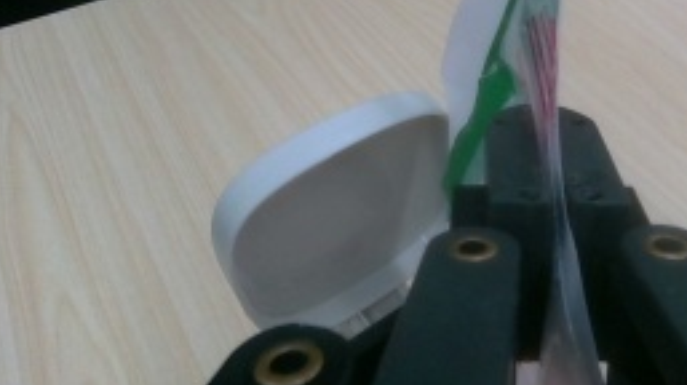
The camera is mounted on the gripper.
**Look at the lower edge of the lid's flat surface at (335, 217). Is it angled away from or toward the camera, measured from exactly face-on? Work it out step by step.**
Normal (right, down, forward): [0.54, 0.64, -0.55]
Result: Away from the camera.

